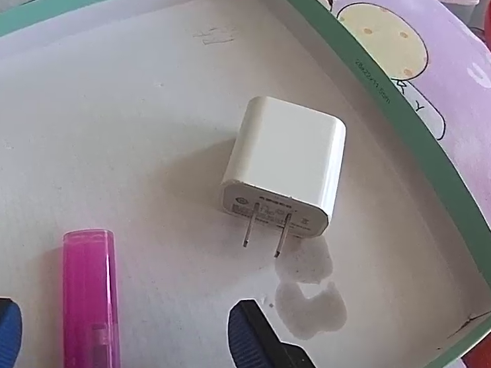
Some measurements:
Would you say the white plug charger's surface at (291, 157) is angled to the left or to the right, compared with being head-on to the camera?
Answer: To the right.
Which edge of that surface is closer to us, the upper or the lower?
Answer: The lower edge.
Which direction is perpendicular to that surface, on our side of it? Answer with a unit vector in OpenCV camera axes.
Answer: [0.13, -0.46, -0.88]
